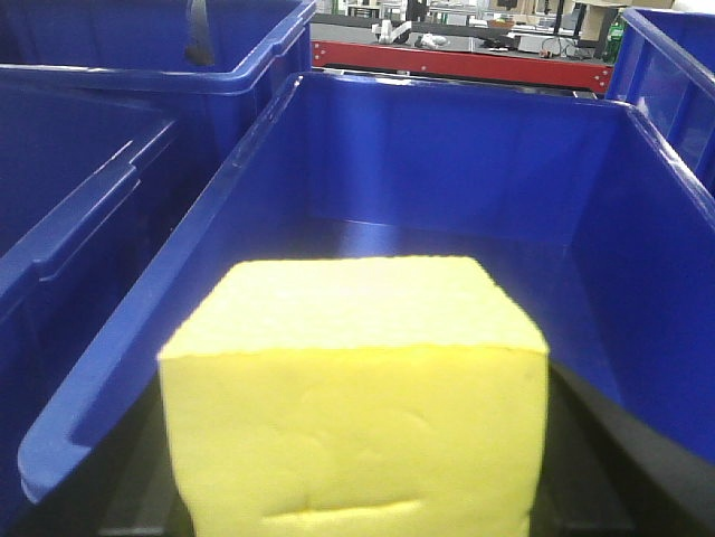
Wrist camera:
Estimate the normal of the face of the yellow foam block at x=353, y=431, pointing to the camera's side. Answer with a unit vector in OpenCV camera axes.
x=0.08, y=0.30, z=-0.95
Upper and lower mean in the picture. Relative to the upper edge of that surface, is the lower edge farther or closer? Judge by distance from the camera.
Farther
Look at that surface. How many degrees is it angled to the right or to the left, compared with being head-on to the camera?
To the right by 5°
